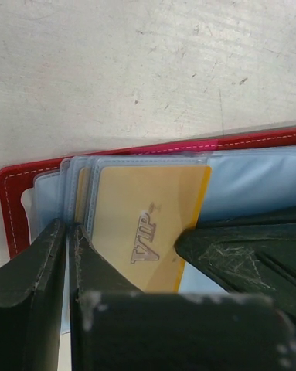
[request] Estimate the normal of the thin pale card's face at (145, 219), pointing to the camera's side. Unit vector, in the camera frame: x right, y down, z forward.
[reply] (0.44, 0.38, -0.81)
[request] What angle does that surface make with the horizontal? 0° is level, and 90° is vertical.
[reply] 5 degrees
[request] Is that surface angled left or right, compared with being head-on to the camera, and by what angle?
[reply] right by 29 degrees
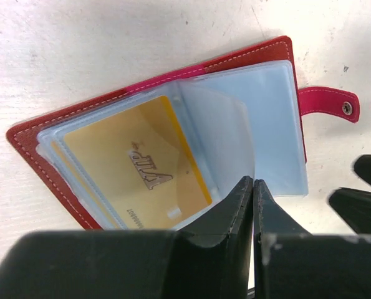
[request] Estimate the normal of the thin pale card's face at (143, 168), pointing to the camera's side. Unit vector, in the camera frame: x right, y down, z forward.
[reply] (0.33, 0.35, -0.88)
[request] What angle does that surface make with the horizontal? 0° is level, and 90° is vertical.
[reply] 7 degrees
